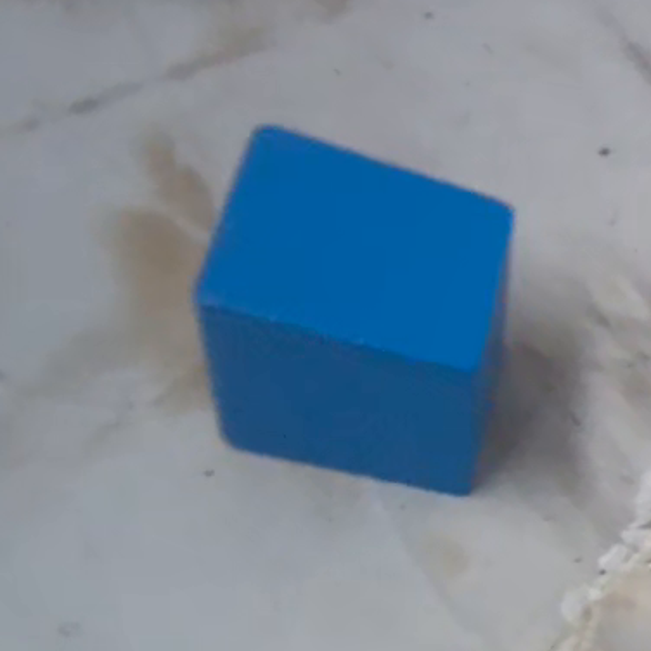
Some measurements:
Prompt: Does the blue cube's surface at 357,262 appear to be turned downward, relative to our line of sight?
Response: no

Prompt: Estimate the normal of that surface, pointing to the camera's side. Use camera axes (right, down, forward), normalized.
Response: (-0.03, -0.59, -0.81)

